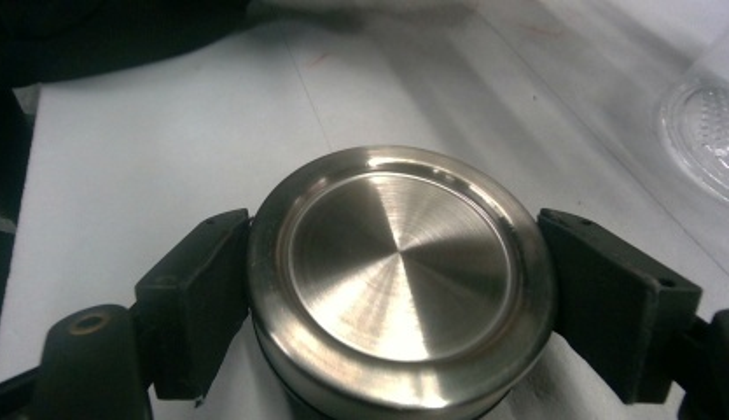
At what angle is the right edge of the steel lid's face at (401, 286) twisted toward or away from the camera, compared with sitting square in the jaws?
away from the camera by 1°

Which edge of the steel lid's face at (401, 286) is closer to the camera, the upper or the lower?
the lower edge

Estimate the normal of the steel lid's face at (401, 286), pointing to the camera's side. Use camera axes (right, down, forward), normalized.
(0.04, -0.61, -0.79)

